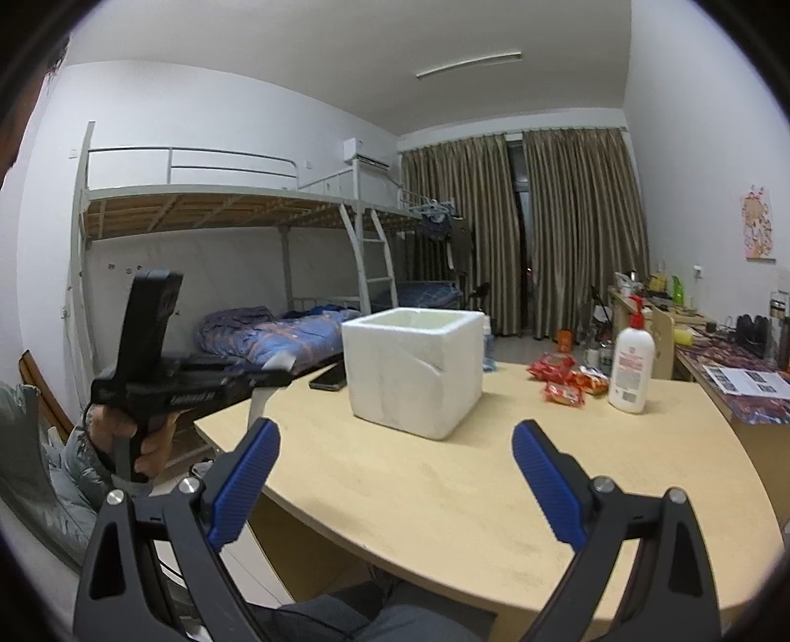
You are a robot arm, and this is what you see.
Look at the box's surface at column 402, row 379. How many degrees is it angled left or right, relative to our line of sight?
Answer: left by 34°
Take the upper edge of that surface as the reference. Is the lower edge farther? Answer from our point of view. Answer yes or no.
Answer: yes
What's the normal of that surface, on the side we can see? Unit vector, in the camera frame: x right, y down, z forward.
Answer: [-0.55, 0.18, -0.81]
